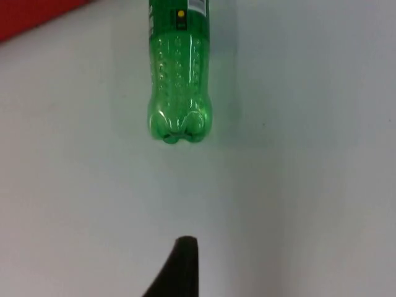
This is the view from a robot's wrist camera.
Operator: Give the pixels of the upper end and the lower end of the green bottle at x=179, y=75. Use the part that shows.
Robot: x=179, y=0 and x=178, y=143
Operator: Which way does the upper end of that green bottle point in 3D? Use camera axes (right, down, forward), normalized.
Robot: (0.00, -0.99, 0.11)
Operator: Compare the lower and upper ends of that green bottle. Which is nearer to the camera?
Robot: the lower end
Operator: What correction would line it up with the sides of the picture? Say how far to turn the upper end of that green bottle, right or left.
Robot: 0°
